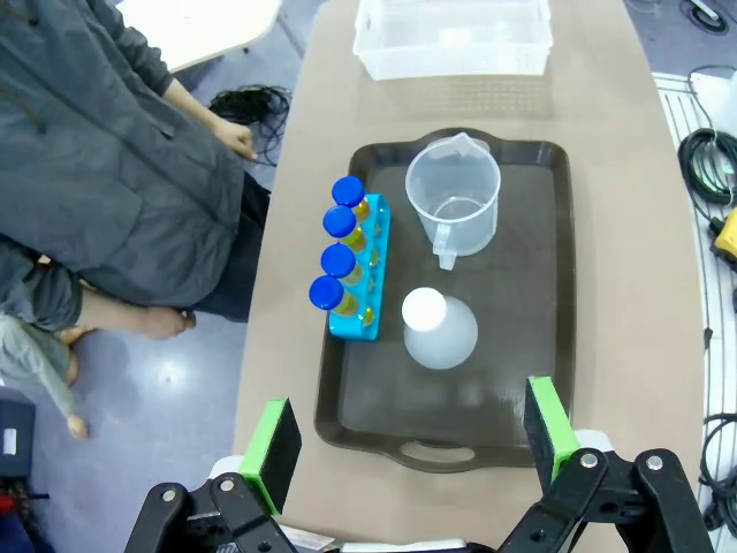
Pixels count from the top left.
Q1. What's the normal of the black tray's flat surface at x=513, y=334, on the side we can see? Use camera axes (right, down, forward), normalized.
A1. (-0.28, -0.28, -0.92)

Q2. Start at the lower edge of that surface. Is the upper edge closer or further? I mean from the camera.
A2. Further

